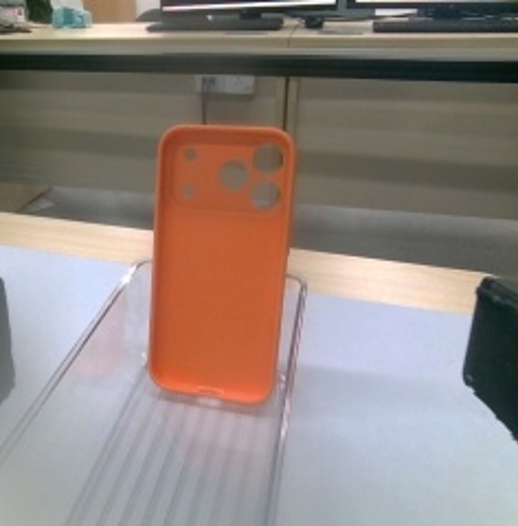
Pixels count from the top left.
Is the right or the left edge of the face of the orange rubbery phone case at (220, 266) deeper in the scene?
left
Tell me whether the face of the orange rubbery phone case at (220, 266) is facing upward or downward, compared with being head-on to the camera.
down
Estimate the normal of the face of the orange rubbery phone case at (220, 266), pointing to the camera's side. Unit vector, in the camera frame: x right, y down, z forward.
[-0.11, 0.13, -0.98]
